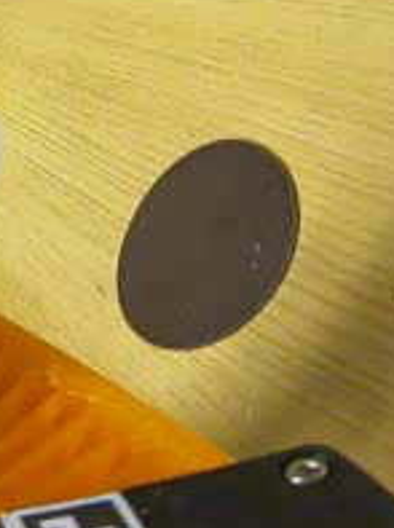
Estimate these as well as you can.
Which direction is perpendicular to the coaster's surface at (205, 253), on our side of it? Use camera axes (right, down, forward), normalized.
(-0.61, -0.16, -0.78)

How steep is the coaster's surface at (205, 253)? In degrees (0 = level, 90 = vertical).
2 deg

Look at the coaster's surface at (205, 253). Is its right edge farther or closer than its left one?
closer

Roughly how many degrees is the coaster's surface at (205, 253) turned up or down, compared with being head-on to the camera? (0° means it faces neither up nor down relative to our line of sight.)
up by 12 deg

